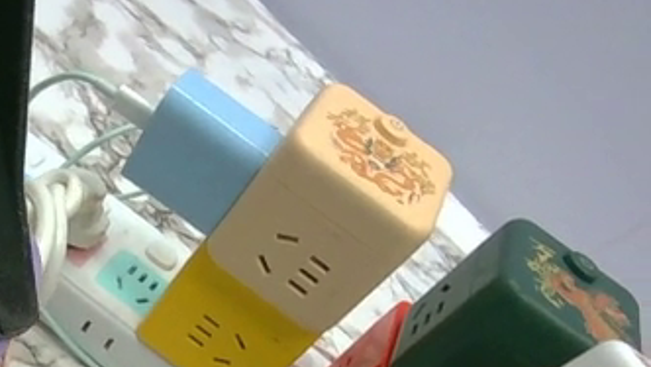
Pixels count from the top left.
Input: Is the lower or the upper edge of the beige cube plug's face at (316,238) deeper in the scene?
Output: Lower
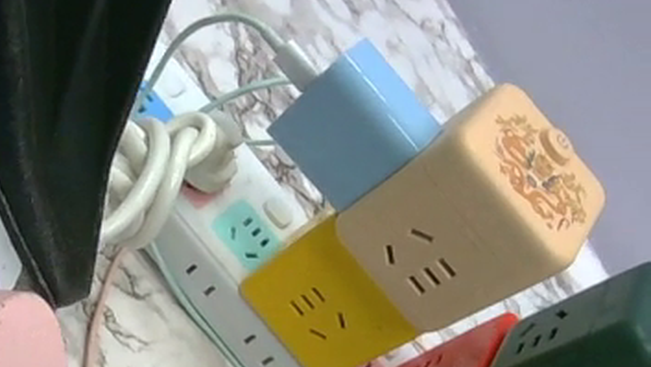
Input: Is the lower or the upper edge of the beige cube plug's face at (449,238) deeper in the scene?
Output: Lower
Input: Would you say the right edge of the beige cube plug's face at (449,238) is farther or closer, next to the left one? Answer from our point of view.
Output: Closer
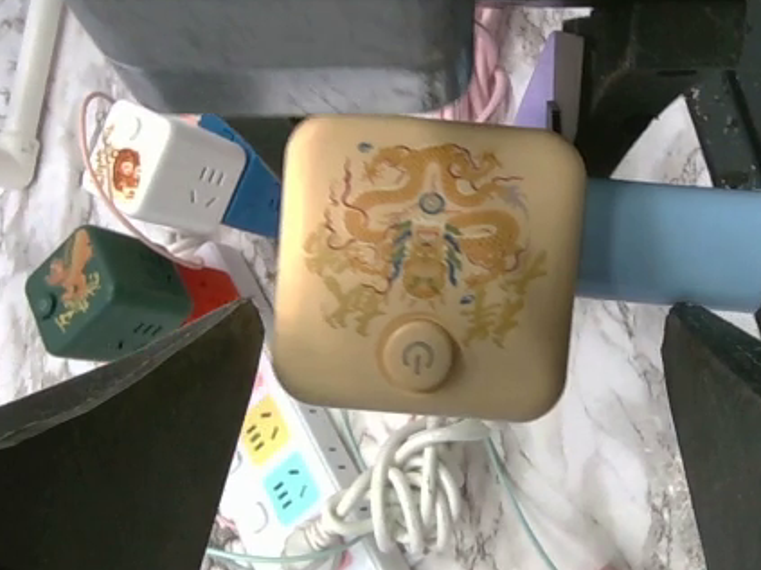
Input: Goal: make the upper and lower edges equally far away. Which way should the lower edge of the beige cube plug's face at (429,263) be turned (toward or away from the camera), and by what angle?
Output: Turn it 5 deg toward the camera
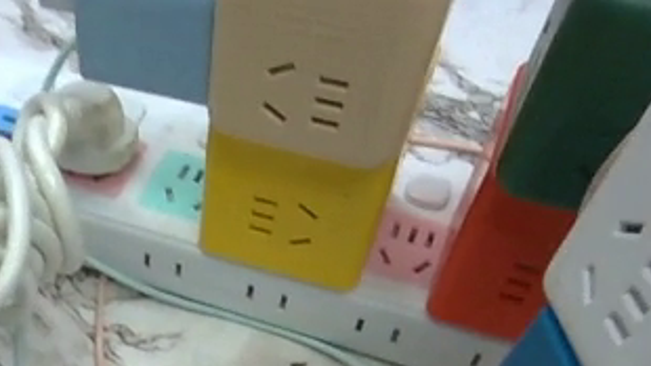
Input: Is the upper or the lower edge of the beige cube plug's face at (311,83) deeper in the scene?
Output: Lower
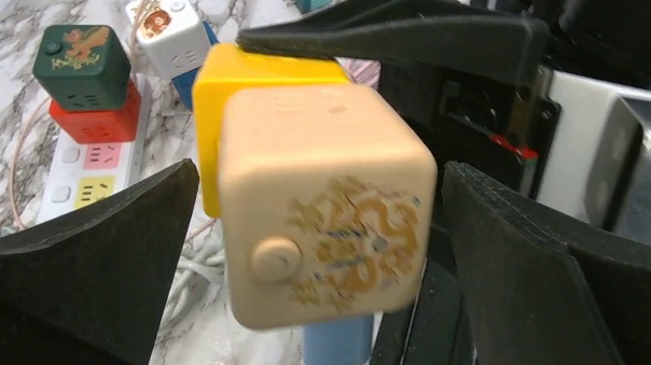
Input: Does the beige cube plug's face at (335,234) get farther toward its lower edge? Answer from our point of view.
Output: Yes
